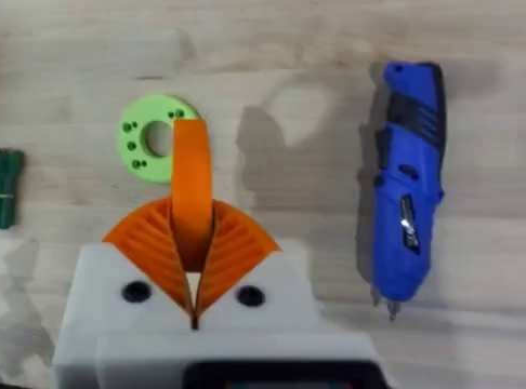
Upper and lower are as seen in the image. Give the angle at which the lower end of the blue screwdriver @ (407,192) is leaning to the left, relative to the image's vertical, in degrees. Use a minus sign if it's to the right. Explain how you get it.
Ends: lower (392,321); upper (422,60)
Result: 7
